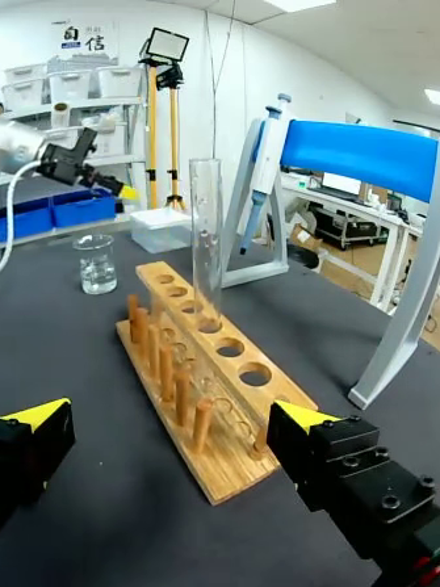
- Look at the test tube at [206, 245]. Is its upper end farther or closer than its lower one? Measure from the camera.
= closer
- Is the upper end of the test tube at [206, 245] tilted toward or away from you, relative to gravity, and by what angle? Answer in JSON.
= {"direction": "toward", "degrees": 2}
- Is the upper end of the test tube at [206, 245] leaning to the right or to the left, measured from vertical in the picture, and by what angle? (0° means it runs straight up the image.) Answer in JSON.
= {"direction": "left", "degrees": 1}
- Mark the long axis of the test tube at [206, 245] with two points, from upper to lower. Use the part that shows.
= [204, 159] and [206, 331]
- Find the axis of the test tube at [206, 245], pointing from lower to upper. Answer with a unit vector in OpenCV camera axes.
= x=0.03, y=-0.85, z=-0.52
